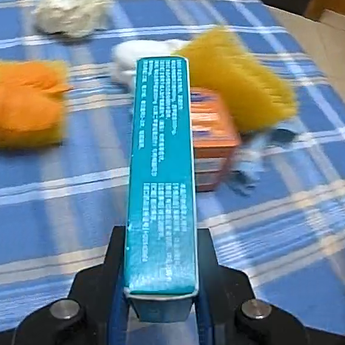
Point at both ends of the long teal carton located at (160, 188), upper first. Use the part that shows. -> (159, 54) and (162, 322)
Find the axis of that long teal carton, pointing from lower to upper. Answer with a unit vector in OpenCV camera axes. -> (-0.03, -0.87, 0.50)
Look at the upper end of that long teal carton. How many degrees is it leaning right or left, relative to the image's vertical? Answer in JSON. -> {"direction": "left", "degrees": 1}
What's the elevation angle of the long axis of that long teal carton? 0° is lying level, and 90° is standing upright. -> 6°
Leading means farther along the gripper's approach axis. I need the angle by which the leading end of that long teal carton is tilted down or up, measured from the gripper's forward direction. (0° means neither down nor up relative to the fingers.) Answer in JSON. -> {"direction": "up", "degrees": 40}
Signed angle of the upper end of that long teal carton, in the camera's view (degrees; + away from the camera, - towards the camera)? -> 32
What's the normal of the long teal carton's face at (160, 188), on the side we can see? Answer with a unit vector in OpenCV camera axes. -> (0.04, -0.50, -0.87)
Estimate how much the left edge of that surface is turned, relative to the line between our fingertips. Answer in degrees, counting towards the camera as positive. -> 0
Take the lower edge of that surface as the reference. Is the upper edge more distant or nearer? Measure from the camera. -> More distant
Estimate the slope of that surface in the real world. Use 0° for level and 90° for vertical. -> 11°
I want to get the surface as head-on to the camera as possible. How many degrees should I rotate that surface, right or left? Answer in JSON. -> {"turn": "left", "degrees": 1}
